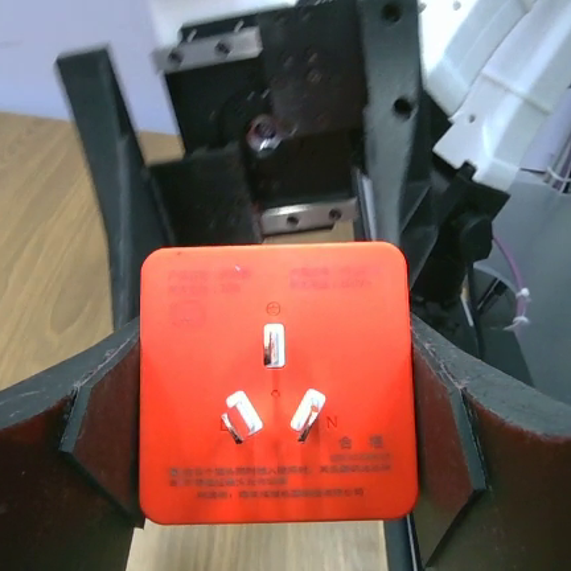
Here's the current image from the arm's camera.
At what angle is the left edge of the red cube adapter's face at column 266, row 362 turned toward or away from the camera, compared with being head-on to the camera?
away by 5°
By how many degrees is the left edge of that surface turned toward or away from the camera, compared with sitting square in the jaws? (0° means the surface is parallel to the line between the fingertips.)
away by 1°
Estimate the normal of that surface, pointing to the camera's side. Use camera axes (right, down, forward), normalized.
[-0.06, -0.15, -0.99]
